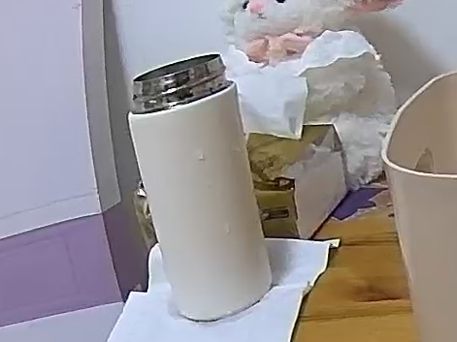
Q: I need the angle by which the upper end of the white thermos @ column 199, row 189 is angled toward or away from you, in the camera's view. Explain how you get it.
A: Ends: upper column 178, row 60; lower column 227, row 317
Axis, lower to upper (right, down, forward): x=-0.20, y=-0.94, z=-0.27
Result: 17 degrees toward
